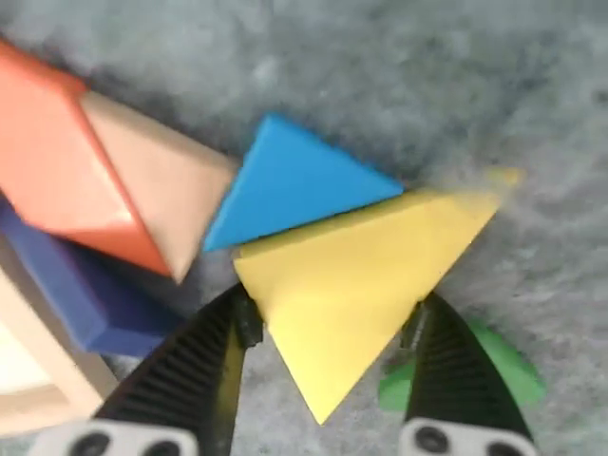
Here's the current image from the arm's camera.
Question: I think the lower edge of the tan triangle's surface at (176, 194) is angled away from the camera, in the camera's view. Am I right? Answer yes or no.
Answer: yes

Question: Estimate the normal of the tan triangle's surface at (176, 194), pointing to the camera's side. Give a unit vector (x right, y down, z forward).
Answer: [0.02, 0.53, -0.85]

